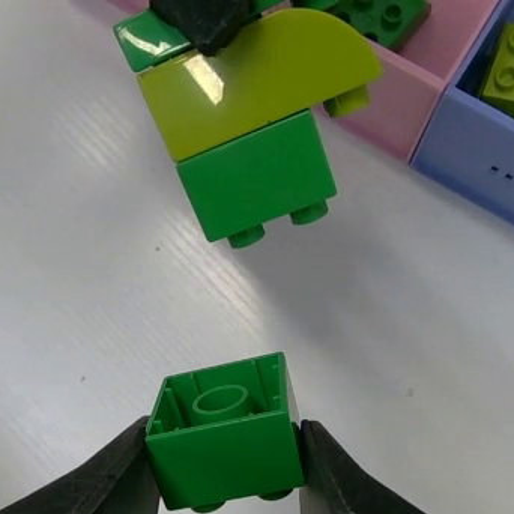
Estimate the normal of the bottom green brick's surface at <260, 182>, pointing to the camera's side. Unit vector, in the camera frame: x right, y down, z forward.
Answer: x=-0.07, y=0.35, z=-0.93
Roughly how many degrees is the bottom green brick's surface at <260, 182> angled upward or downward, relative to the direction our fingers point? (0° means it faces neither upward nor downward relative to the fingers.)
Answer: 20 degrees up.
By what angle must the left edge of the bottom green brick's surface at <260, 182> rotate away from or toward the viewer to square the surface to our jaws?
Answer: Turn it 4 degrees toward the viewer.
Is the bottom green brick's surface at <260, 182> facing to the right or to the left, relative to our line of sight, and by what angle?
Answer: 4 degrees left.
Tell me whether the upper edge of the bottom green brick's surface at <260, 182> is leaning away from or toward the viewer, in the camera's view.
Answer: Toward.
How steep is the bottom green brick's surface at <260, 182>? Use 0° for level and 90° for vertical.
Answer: 33 degrees.
